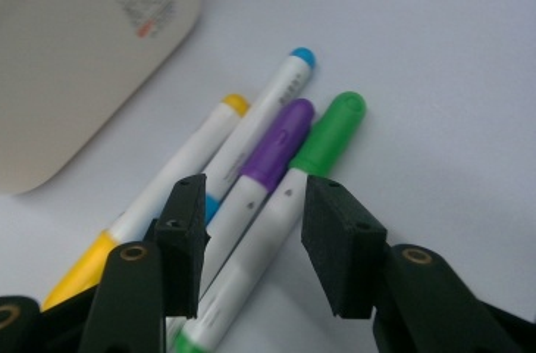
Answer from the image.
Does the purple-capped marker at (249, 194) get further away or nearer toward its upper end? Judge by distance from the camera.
Further away.

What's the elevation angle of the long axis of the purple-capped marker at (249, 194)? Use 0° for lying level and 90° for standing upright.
0 deg.

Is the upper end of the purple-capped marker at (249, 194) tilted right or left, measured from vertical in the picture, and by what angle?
31 deg right.

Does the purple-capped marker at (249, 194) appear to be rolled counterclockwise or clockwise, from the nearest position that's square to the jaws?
Clockwise.

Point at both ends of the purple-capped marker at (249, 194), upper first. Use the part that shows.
(305, 99) and (192, 290)

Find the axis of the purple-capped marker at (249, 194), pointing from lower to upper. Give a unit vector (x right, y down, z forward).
x=0.49, y=-0.83, z=0.26

